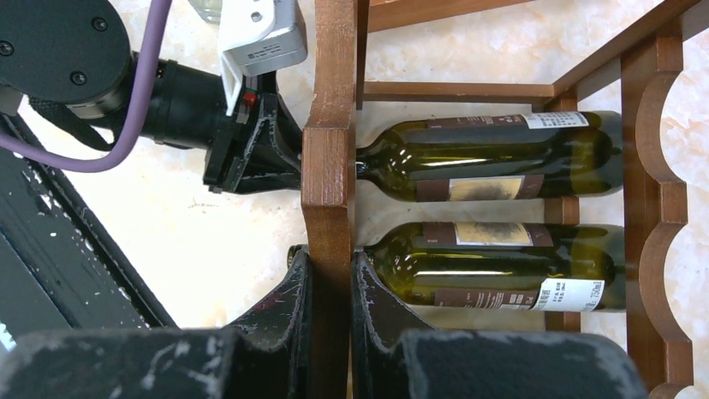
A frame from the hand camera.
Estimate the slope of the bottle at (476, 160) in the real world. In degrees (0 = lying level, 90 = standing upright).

2 degrees

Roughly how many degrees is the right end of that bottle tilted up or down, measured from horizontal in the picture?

Up by 4 degrees

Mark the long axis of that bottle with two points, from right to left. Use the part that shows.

(622, 150) and (356, 168)

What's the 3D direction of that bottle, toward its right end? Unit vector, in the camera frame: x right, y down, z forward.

(1.00, -0.06, -0.03)

